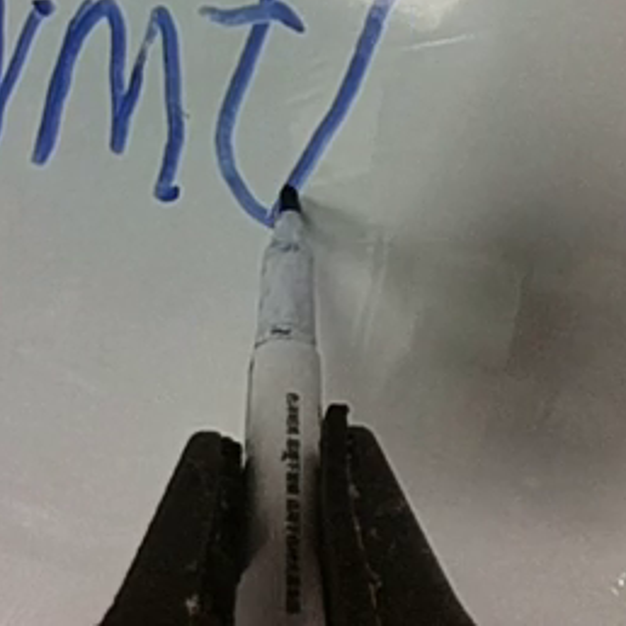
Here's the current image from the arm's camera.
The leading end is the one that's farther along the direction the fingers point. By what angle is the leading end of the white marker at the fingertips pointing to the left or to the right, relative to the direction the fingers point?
To the right by 2°
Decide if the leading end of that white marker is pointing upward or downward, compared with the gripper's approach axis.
Downward
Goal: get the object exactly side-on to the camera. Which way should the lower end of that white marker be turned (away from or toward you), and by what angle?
Turn it away from me by 55°
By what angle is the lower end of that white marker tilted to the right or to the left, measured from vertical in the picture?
To the left by 1°
